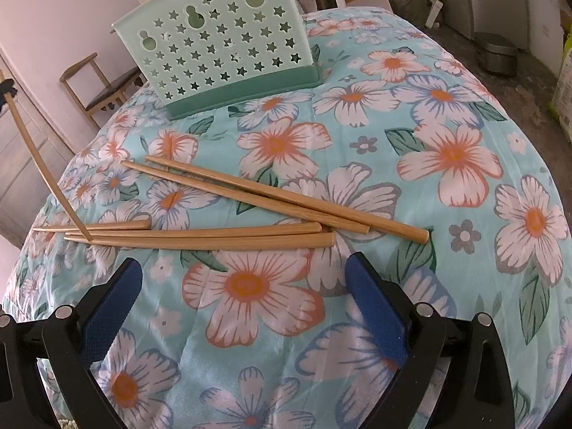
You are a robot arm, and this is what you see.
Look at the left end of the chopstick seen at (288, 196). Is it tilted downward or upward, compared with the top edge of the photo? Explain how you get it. Ends: left (145, 156); right (428, 237)
Result: up
